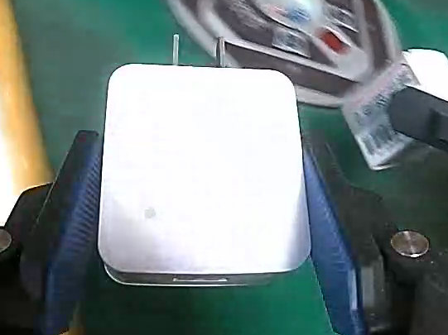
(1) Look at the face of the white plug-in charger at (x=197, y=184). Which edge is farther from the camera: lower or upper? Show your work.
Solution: Normal (right, down, forward): x=0.14, y=-0.27, z=-0.95
Result: upper
